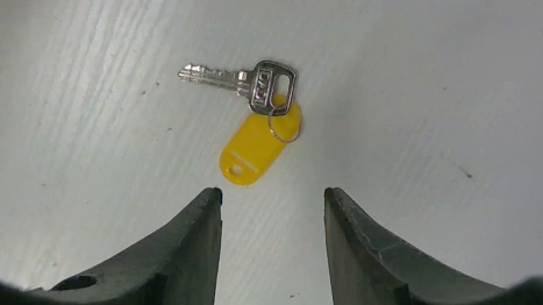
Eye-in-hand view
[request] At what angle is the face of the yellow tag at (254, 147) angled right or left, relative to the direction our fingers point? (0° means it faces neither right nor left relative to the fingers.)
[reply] 5° left
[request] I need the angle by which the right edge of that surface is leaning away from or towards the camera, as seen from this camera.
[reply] 7° towards the camera
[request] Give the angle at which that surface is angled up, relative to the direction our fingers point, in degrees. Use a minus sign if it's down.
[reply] 35
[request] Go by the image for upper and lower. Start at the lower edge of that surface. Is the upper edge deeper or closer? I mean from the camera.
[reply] closer
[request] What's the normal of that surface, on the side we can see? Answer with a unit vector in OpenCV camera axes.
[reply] x=-0.08, y=0.29, z=-0.95
